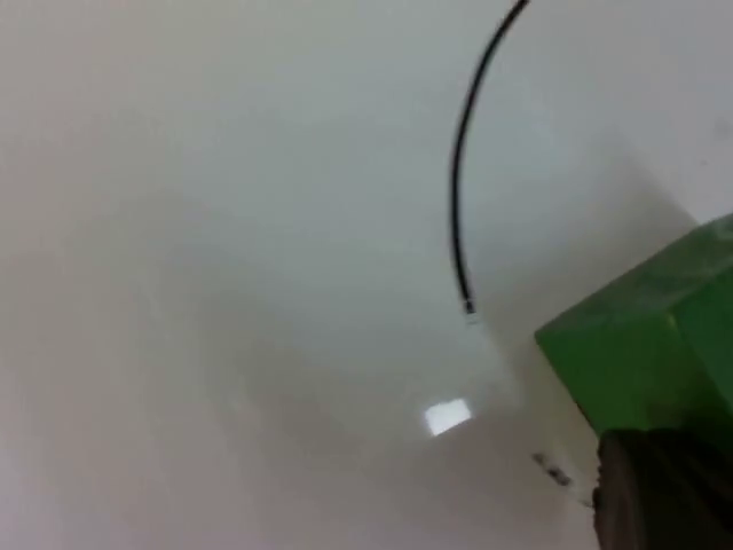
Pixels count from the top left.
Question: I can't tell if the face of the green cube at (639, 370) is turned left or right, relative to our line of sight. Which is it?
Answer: left

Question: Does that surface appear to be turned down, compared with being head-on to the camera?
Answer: yes

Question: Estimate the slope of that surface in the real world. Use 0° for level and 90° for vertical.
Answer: 89°

